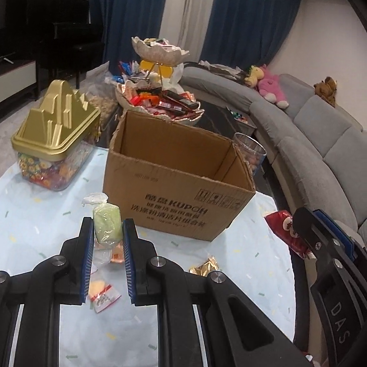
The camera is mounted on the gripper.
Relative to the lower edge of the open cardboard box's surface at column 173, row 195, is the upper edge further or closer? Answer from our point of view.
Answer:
closer
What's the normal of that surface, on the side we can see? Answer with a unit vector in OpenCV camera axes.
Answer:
(0.02, 0.70, -0.72)
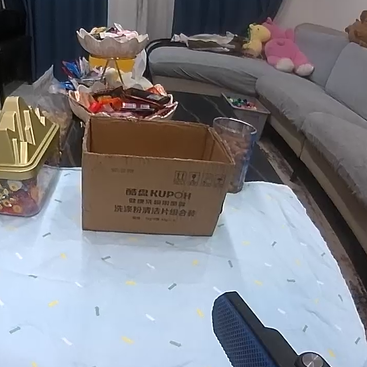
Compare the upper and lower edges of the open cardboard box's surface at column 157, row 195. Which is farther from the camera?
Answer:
the lower edge
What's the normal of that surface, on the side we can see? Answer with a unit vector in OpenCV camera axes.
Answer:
(0.16, 0.57, -0.81)
